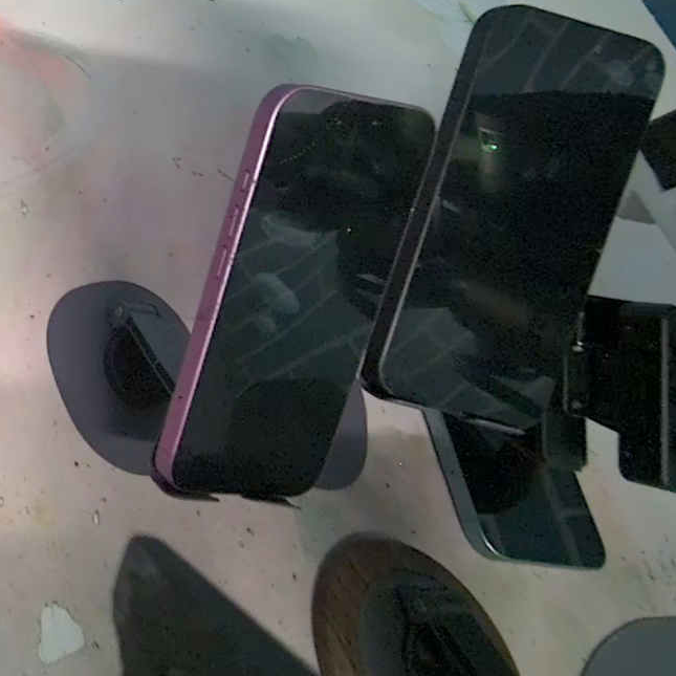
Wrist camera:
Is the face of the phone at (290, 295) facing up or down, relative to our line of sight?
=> Down
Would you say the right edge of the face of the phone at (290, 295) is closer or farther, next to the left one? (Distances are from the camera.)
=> Farther
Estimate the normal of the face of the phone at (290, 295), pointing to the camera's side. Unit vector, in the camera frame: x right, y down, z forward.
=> x=0.71, y=0.36, z=-0.61
